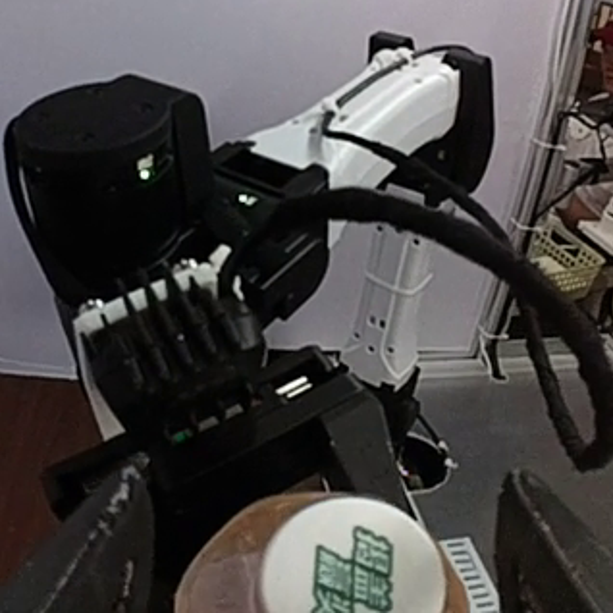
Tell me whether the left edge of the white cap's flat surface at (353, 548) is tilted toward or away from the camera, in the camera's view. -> toward
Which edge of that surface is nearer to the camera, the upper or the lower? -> lower
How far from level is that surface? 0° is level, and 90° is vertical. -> 15 degrees
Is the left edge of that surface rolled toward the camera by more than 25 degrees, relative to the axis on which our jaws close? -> no
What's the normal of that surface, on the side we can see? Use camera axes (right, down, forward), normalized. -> (0.24, -0.70, -0.67)
